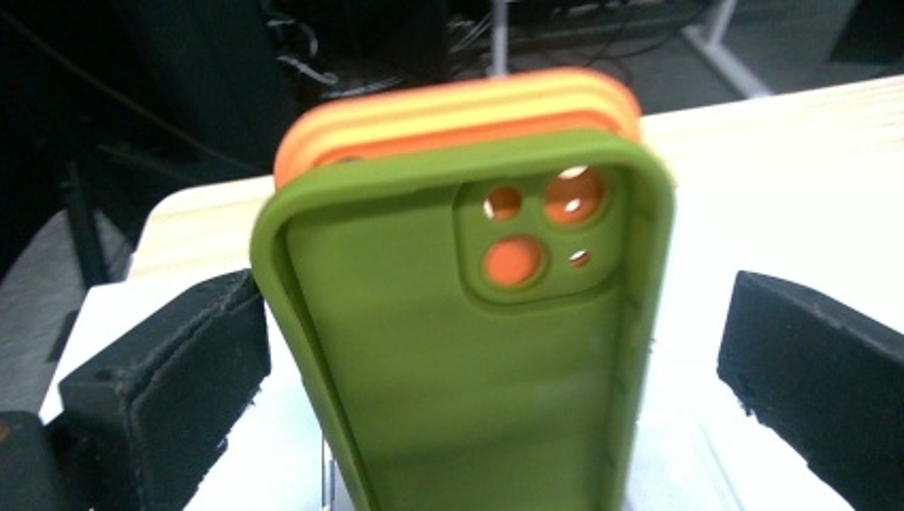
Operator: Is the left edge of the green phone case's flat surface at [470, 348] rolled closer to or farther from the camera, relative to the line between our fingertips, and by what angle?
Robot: 7° closer
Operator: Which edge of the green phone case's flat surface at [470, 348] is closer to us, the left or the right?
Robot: left
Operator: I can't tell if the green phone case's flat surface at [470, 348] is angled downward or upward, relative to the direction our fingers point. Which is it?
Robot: down
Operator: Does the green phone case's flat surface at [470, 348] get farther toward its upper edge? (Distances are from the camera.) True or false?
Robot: false
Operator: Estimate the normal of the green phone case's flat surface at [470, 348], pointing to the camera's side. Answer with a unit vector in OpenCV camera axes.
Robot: x=0.13, y=0.50, z=-0.86
